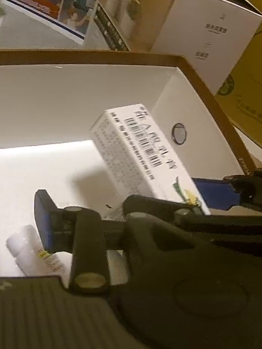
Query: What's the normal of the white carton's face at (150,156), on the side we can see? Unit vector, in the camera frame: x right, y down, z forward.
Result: [0.48, -0.45, -0.75]
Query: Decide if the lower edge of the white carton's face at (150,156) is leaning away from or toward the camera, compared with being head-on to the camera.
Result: toward
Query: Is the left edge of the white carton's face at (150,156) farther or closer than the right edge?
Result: closer
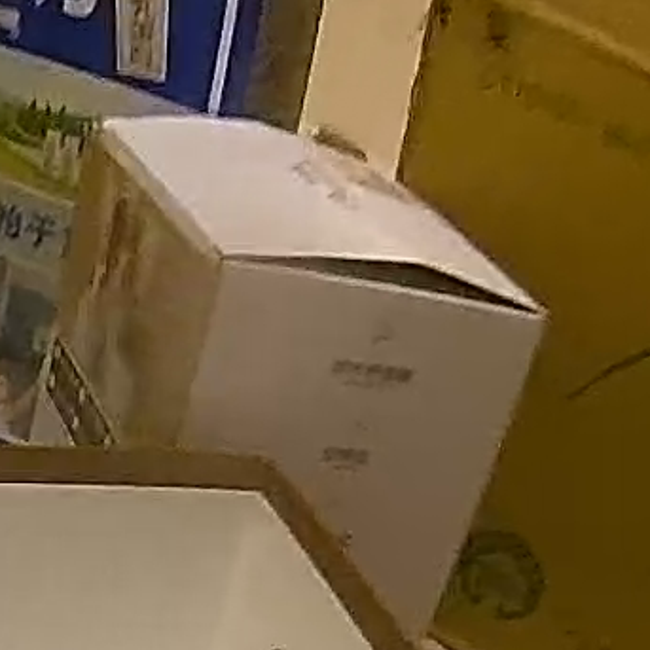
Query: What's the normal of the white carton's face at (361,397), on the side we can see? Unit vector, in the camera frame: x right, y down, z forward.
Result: [0.41, 0.43, -0.80]
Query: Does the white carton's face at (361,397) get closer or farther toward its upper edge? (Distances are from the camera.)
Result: closer
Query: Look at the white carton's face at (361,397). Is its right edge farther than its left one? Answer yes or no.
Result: yes
